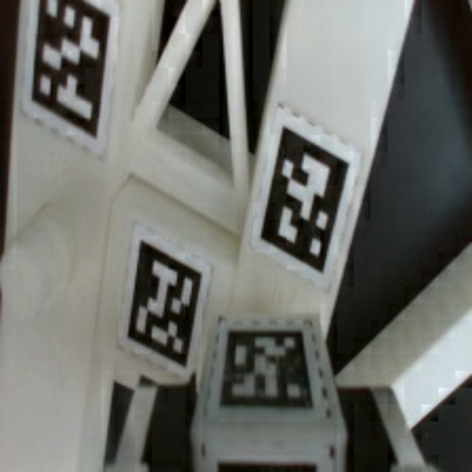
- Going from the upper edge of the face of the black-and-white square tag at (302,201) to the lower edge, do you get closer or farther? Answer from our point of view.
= farther
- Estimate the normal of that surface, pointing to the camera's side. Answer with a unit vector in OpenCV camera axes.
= [-0.08, 0.31, -0.95]
